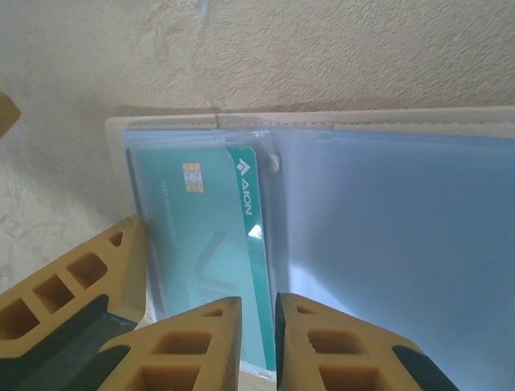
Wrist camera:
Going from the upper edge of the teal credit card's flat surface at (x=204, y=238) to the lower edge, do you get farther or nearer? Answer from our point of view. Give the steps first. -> Normal (right, down, forward): x=-0.50, y=0.30, z=-0.82
Result: Farther
